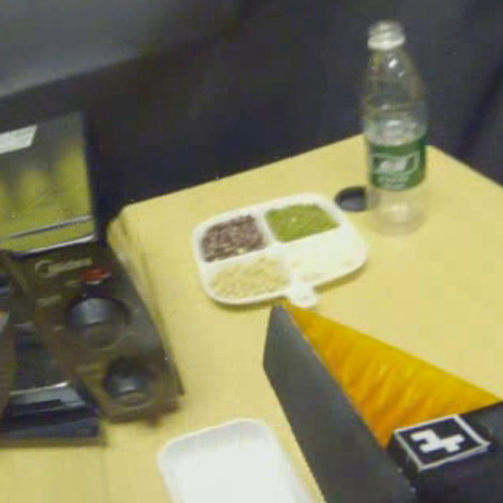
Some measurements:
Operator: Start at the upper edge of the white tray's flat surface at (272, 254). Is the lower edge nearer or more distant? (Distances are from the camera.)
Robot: nearer
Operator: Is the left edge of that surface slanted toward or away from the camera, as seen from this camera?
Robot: away
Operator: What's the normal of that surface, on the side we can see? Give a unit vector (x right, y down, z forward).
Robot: x=-0.15, y=-0.74, z=-0.65
